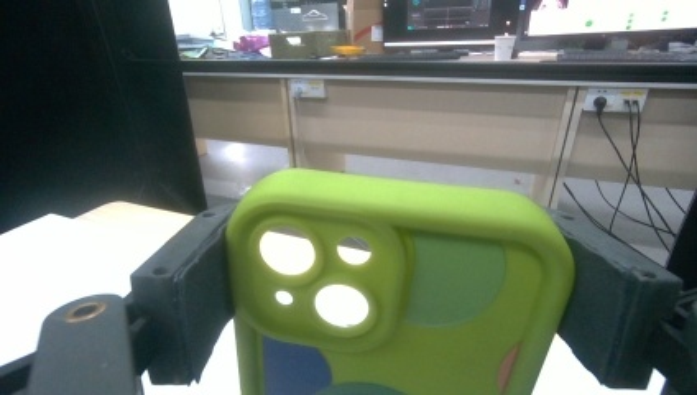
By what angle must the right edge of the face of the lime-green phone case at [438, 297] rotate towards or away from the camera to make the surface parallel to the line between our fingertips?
turn it 6° away from the camera
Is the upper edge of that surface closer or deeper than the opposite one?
closer
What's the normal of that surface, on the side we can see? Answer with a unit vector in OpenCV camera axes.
x=-0.10, y=0.29, z=-0.95
